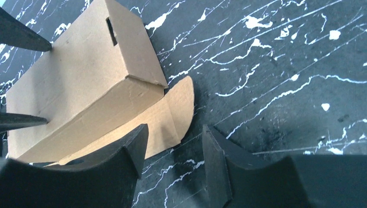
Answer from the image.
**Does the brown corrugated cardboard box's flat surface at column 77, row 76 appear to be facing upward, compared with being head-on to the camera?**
Yes

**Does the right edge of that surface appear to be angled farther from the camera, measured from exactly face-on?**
No

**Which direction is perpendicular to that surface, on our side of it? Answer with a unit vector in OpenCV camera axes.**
[-0.46, -0.16, -0.87]

